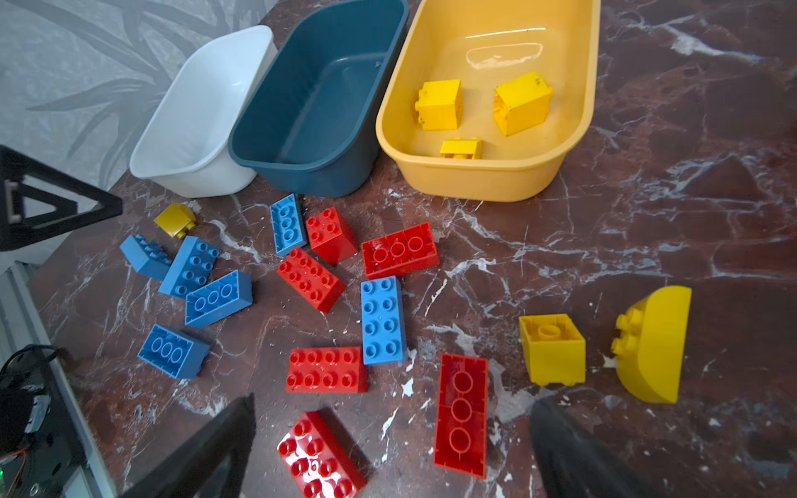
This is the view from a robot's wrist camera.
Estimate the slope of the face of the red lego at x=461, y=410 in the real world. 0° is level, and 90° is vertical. 2°.
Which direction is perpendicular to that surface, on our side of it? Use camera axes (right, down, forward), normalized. [-0.25, -0.44, -0.86]
